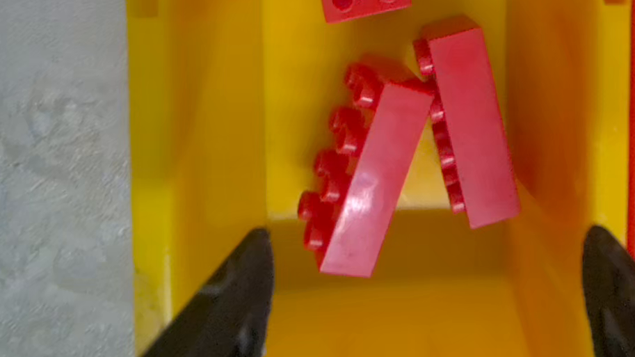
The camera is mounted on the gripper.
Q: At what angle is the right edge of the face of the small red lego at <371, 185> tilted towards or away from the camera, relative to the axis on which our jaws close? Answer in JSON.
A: {"direction": "away", "degrees": 11}
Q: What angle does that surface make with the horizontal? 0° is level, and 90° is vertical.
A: 6°
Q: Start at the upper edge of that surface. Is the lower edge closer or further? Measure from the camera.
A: further
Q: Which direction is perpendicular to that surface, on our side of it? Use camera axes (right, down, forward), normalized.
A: (-0.01, 0.45, -0.89)
